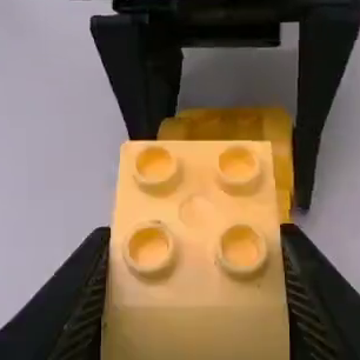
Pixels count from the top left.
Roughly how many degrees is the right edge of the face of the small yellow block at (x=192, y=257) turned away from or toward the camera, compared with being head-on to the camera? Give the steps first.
Normal (right, down, forward): [-0.03, -0.41, -0.91]
Result: 0°
